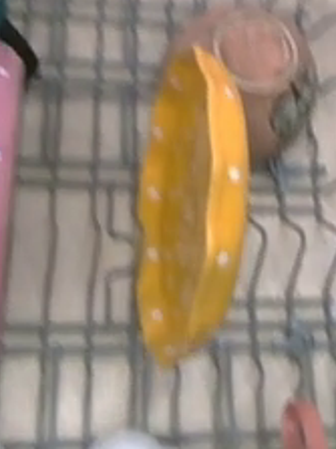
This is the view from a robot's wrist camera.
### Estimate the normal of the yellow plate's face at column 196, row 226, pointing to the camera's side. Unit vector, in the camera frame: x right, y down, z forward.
[-0.97, -0.08, -0.24]

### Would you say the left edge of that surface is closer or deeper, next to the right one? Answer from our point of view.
deeper

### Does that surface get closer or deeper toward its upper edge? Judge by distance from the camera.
deeper

